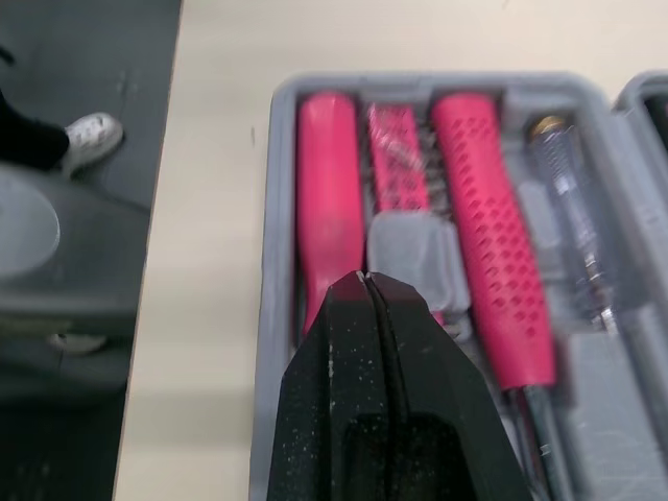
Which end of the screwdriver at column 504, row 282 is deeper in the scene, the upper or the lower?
Upper
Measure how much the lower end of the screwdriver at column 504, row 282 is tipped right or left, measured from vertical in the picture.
Right by 13°
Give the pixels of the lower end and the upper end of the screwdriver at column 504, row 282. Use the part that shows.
column 554, row 500 and column 458, row 92
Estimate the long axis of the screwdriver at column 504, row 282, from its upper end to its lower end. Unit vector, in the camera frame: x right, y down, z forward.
[0.06, 0.91, -0.40]
